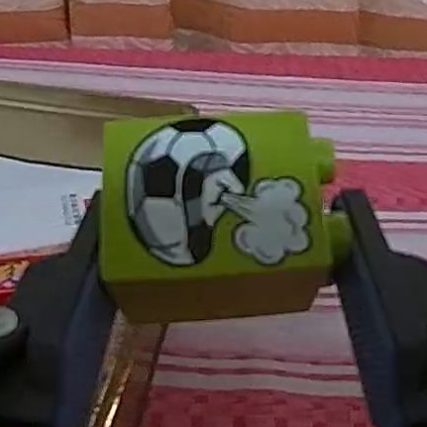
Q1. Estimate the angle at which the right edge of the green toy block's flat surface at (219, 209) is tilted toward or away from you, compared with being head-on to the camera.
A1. 1° away from me

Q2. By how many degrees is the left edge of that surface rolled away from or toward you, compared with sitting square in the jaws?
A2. 1° toward me

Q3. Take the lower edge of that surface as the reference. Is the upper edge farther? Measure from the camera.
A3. yes

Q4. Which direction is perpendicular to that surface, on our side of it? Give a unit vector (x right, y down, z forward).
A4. [0.01, -0.40, -0.92]

